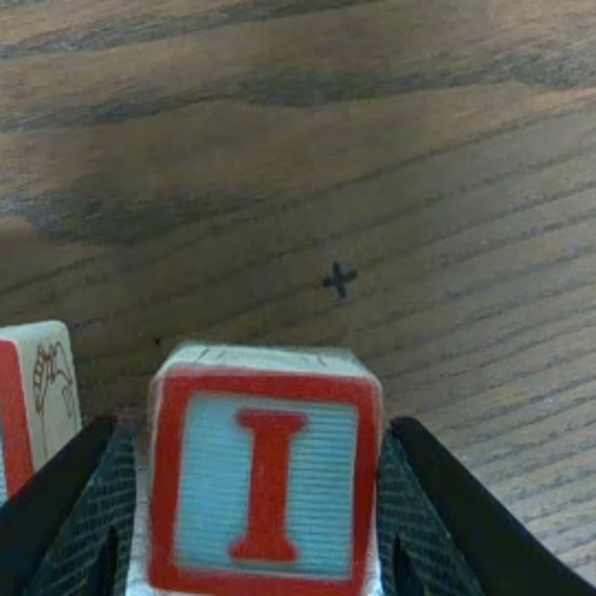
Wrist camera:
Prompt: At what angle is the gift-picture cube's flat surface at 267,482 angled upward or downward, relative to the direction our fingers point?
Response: upward by 31 degrees

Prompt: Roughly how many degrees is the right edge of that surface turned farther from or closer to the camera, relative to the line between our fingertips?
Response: 0 degrees

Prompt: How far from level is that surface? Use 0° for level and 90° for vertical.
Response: 2 degrees

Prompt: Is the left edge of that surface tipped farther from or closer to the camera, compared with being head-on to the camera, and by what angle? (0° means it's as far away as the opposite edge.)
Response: closer to the camera by 2 degrees

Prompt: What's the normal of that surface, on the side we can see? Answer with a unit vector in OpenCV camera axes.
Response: x=0.07, y=0.05, z=-1.00

